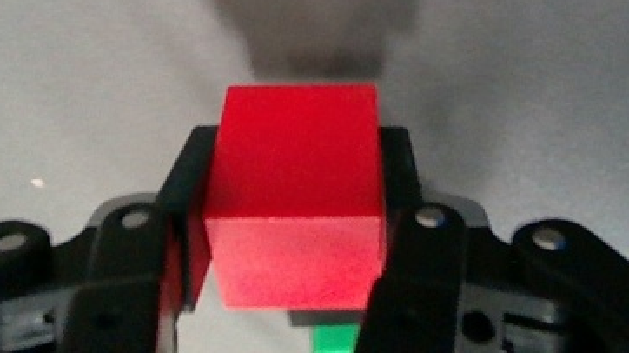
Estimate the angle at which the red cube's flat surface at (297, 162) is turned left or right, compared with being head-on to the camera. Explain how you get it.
Normal (right, down, forward): (-0.03, -0.54, -0.84)
Result: 3° left
